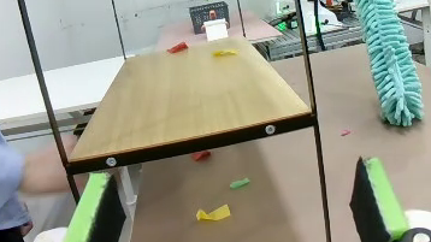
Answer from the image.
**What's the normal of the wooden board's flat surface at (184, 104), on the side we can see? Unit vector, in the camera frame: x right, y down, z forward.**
[-0.18, -0.92, -0.36]

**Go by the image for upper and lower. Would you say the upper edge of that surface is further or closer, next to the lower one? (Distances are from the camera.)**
further

